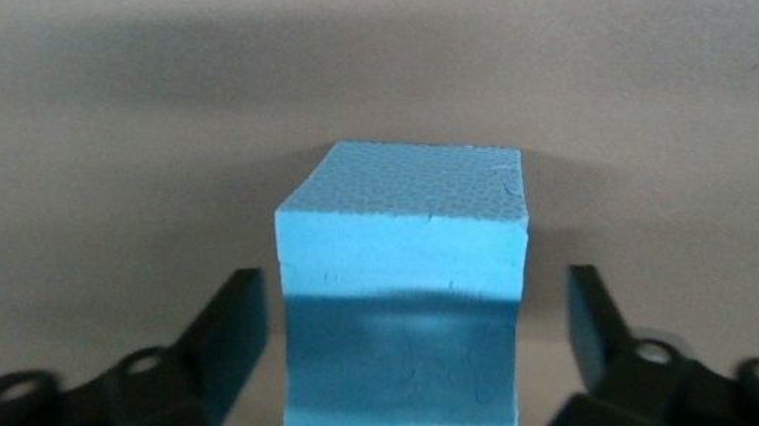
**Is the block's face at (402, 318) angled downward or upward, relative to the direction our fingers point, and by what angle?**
down by 3°

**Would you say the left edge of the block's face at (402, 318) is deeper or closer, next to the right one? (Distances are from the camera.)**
deeper

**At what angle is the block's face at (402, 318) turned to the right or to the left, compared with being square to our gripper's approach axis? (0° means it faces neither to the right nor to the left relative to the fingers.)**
left by 3°

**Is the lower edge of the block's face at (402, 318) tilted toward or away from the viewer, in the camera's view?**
away

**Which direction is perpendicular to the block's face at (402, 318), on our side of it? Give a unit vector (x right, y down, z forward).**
x=-0.16, y=0.38, z=-0.91

